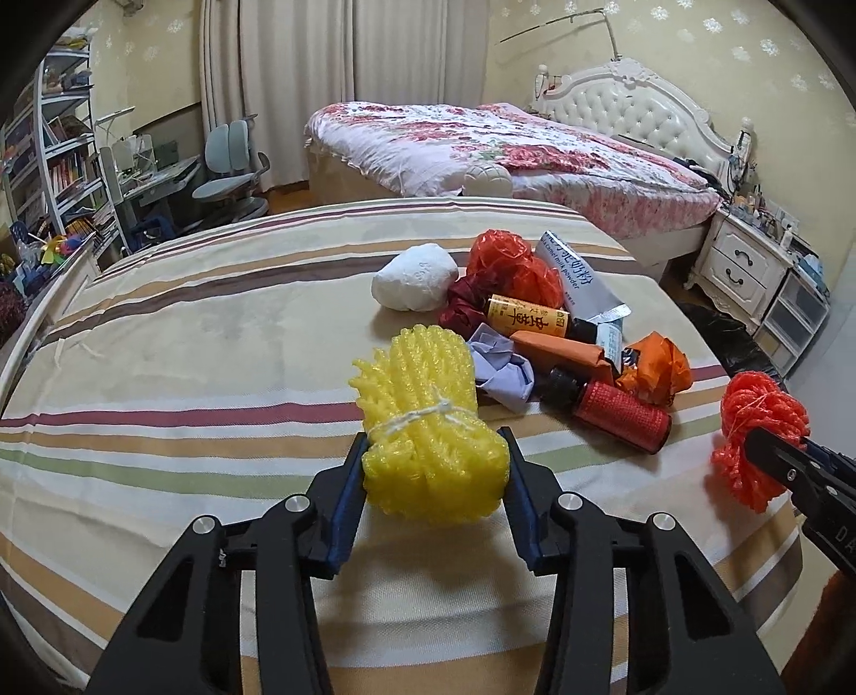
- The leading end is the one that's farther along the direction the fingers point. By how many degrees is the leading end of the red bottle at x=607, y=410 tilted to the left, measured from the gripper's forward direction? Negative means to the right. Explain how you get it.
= Ends: left x=545, y=382; right x=667, y=439
Axis, right to left (right, down, forward): x=-0.81, y=-0.37, z=0.45
Fingers: x=0.00, y=-0.23, z=0.97
Result: 58
